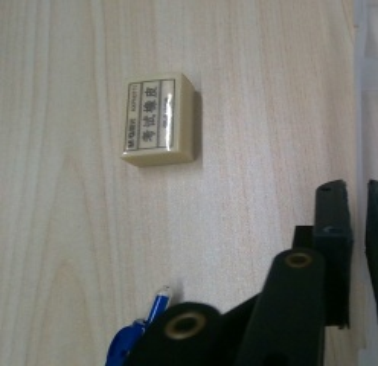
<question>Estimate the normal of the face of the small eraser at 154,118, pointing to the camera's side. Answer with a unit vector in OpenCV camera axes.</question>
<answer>[-0.38, -0.23, -0.89]</answer>
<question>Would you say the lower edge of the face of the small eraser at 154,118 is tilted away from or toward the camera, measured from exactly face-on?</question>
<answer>toward</answer>
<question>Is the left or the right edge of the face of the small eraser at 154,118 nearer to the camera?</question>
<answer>right</answer>
